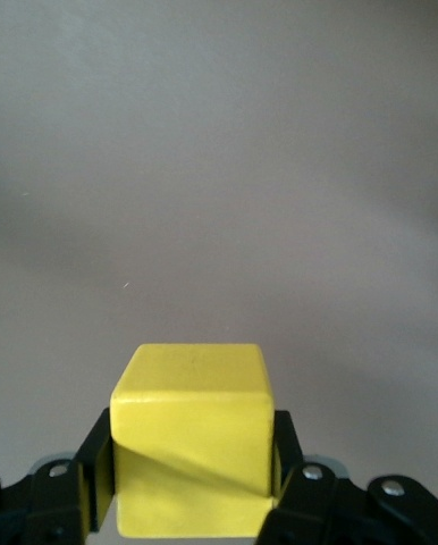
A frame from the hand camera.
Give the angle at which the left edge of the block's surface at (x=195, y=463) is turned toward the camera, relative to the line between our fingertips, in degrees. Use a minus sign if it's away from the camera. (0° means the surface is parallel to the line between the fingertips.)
-1
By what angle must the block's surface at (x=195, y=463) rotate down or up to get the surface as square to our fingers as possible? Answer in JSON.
{"turn": "up", "degrees": 1}
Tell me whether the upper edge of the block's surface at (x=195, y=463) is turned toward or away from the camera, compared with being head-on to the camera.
toward
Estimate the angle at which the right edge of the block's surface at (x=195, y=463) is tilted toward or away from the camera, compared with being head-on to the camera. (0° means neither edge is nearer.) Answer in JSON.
{"direction": "toward", "degrees": 5}
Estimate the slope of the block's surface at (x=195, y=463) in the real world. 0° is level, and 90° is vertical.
6 degrees
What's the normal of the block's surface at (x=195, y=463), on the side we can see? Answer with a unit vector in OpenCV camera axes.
x=-0.03, y=0.13, z=-0.99
